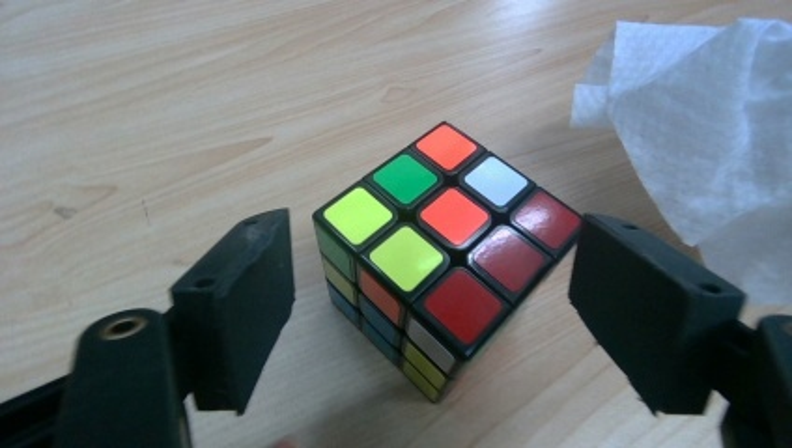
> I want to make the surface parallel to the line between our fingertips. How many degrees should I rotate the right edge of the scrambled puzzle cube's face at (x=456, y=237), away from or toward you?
turn it toward me by 2°
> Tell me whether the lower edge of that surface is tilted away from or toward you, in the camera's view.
toward me
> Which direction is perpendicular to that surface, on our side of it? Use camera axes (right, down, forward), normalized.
x=0.04, y=-0.53, z=-0.85
